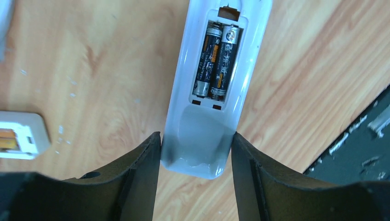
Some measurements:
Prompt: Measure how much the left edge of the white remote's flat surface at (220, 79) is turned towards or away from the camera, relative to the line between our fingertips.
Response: 1° away

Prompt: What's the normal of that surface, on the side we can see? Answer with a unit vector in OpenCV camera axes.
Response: [-0.03, 0.25, -0.97]

